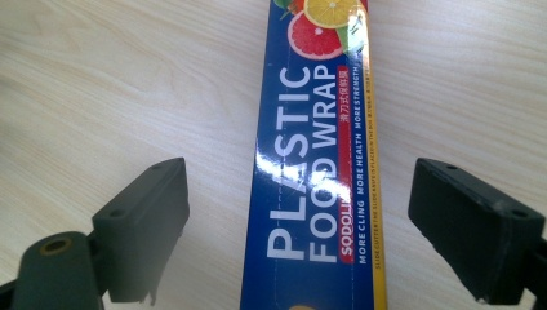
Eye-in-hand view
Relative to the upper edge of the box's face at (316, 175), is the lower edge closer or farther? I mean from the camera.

closer

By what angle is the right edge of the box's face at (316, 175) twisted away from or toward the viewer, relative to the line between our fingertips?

toward the viewer by 6°

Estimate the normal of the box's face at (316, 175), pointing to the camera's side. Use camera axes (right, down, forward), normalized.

[-0.10, -0.36, -0.93]

